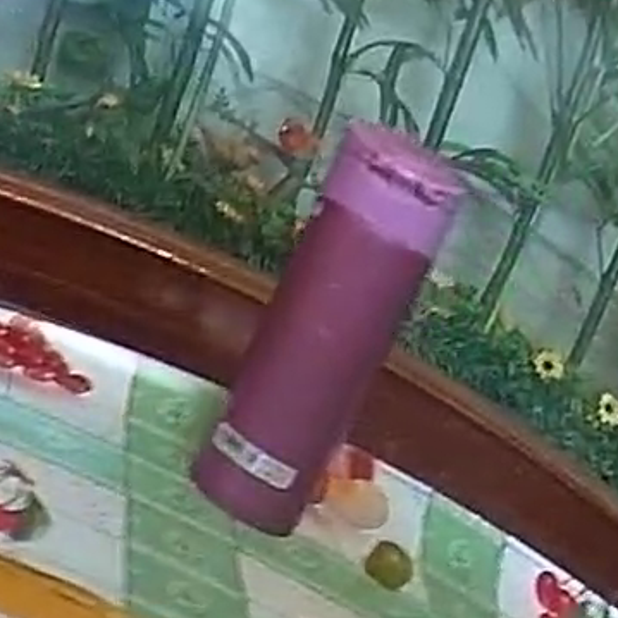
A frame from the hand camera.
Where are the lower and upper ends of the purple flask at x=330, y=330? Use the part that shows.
x=239, y=522 and x=409, y=137
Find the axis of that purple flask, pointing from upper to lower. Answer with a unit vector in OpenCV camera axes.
(-0.44, 0.89, 0.15)
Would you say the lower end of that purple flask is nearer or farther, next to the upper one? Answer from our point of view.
Farther.
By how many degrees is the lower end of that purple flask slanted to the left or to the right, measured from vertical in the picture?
Left by 24°.
